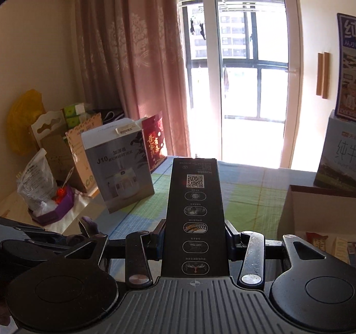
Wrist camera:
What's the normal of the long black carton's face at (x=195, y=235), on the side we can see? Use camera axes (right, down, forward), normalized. x=-0.03, y=-0.82, z=-0.57
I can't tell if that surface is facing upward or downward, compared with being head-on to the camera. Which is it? upward
